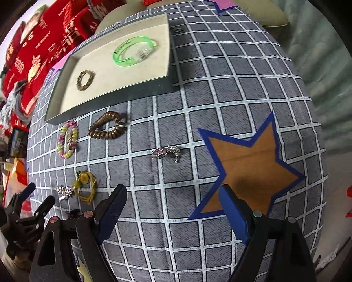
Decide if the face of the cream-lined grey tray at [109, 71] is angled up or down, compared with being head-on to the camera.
Up
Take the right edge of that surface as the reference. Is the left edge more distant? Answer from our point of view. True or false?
True
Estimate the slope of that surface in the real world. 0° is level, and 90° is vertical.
0°
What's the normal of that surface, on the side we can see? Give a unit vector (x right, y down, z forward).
(-0.18, -0.21, -0.96)
